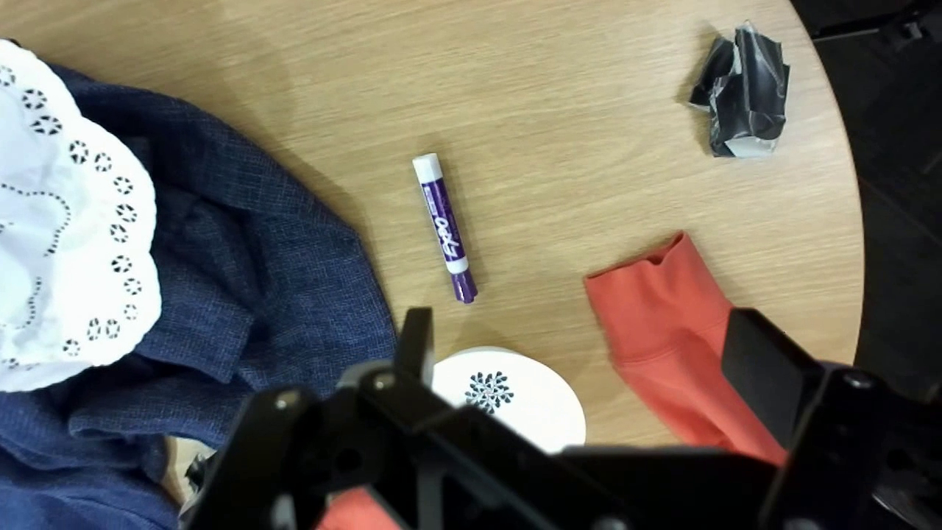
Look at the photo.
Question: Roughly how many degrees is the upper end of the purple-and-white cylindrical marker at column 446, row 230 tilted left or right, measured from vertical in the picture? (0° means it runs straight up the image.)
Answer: Left by 18°.

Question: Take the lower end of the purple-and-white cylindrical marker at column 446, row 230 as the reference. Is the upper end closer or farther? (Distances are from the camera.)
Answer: Closer.

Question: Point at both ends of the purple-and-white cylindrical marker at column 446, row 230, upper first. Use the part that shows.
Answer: column 422, row 155 and column 469, row 303

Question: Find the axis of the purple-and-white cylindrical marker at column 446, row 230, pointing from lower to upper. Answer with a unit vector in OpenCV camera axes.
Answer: (-0.28, -0.90, -0.34)

